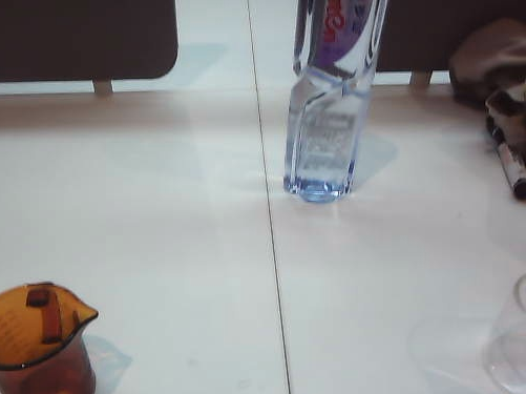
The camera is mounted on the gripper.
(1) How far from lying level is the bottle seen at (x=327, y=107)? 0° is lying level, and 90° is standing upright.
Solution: 88 degrees.
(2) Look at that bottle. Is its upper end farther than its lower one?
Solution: No.
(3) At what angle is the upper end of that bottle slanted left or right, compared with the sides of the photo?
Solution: 6 degrees right.
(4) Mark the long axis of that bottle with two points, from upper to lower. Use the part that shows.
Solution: (x=338, y=0) and (x=317, y=202)
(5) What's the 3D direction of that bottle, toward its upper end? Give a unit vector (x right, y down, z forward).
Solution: x=0.00, y=-0.84, z=-0.55
